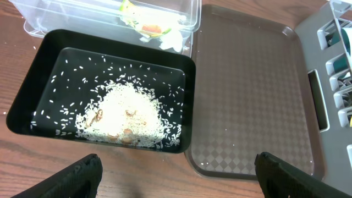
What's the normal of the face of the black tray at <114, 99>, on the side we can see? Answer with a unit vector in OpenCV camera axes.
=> (0.21, -0.36, -0.91)
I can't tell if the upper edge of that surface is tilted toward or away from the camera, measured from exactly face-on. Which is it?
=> away
